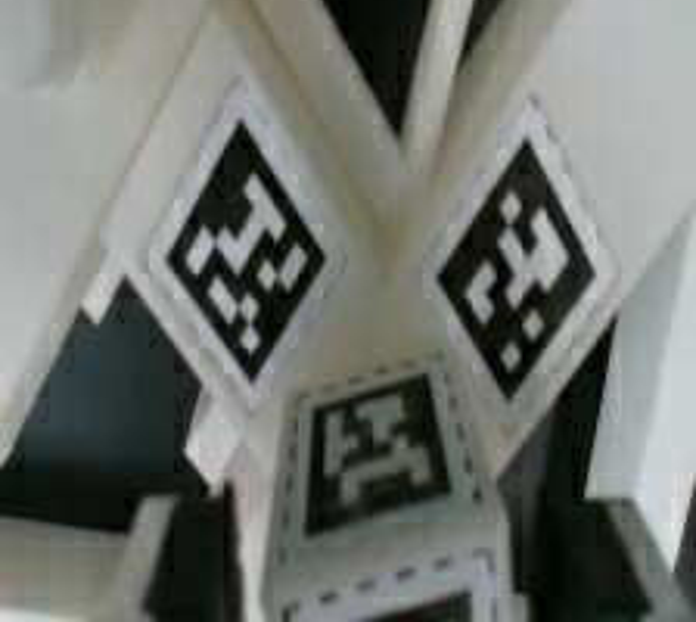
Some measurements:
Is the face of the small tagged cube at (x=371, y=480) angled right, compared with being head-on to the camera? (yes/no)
no

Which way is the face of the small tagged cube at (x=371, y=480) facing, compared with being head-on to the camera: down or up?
up

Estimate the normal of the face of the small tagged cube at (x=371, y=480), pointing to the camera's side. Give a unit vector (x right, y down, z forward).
[-0.17, -0.91, -0.38]

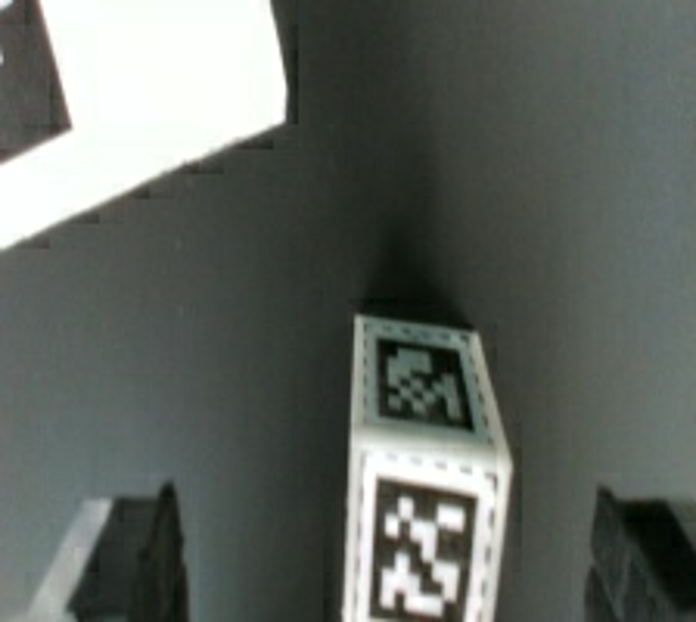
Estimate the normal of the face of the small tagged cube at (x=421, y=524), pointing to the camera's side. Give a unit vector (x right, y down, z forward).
[-0.07, 0.39, -0.92]

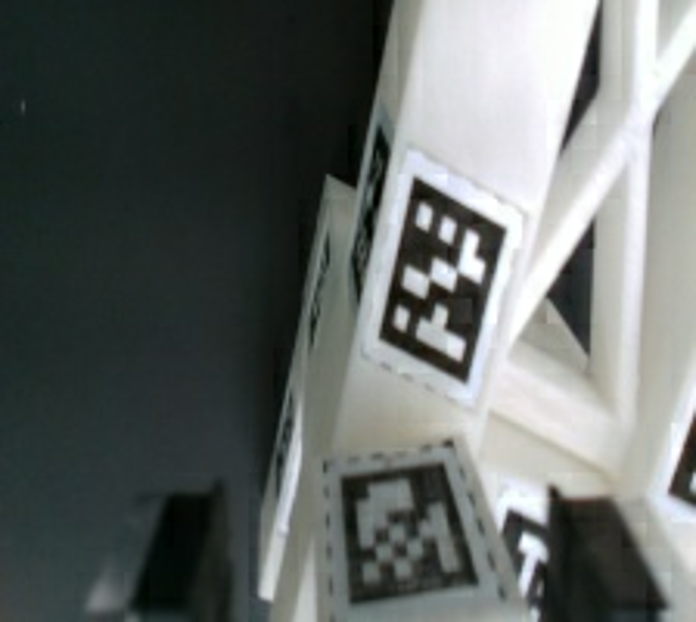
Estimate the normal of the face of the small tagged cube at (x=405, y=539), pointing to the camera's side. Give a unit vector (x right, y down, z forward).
[-0.02, -0.93, -0.38]

